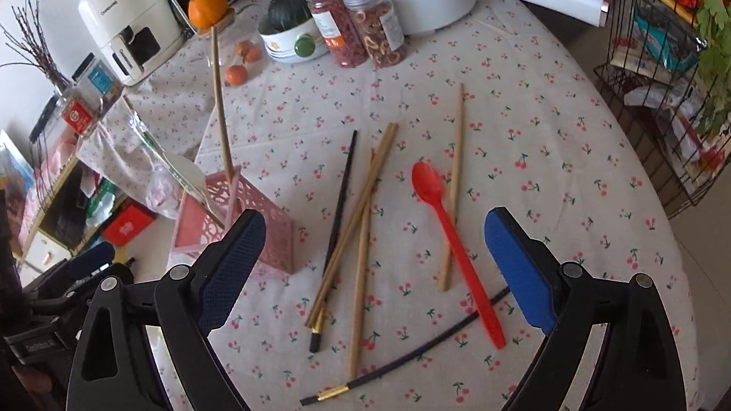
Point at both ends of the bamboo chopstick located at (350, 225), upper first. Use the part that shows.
(394, 123) and (306, 326)
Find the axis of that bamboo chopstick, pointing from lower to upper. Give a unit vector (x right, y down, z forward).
x=0.36, y=-0.88, z=0.31
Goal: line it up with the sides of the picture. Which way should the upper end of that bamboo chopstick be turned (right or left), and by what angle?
Turn it 23 deg left.
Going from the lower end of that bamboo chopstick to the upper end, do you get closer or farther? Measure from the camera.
Farther.
